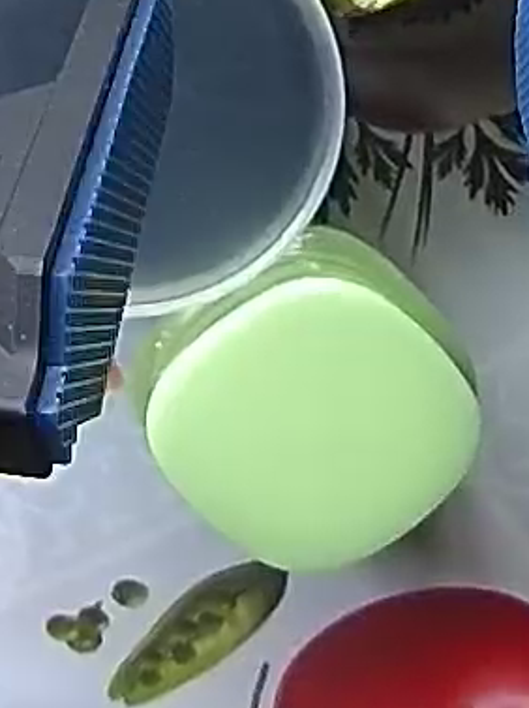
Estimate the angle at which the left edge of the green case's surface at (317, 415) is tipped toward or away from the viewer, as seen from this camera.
Toward by 4 deg.
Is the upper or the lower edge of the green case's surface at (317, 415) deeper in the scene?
Lower.
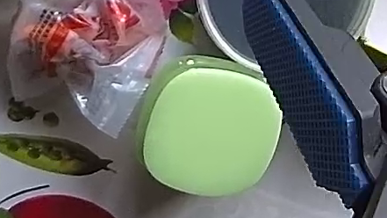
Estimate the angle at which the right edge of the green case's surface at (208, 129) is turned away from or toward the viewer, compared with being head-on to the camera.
Away by 5 deg.
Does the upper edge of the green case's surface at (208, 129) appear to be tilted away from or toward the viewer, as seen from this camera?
Toward.
